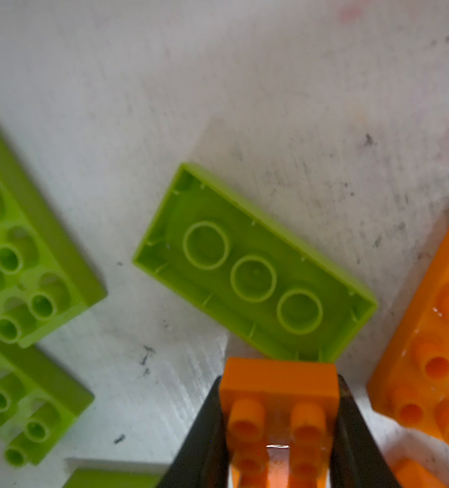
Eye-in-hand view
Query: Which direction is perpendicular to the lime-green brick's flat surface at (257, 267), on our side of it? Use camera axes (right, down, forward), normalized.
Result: x=-0.30, y=0.24, z=-0.92
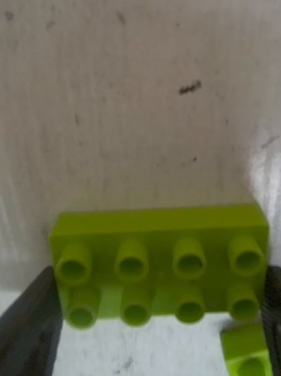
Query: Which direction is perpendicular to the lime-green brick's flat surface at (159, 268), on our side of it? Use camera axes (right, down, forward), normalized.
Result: x=-0.05, y=0.45, z=-0.89
